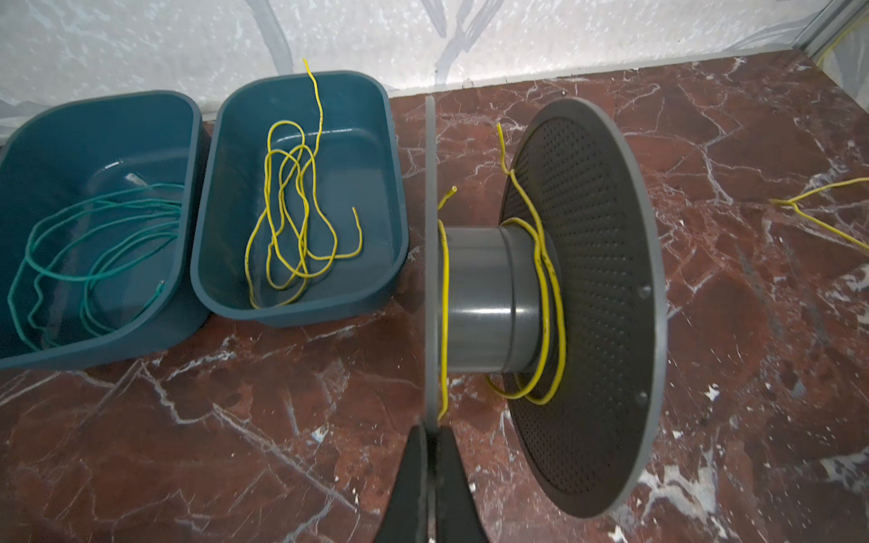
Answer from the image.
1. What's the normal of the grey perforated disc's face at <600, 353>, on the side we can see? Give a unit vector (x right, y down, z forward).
(-0.99, -0.03, -0.16)
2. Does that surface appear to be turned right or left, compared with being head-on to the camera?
left
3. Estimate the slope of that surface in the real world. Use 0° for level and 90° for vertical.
82 degrees
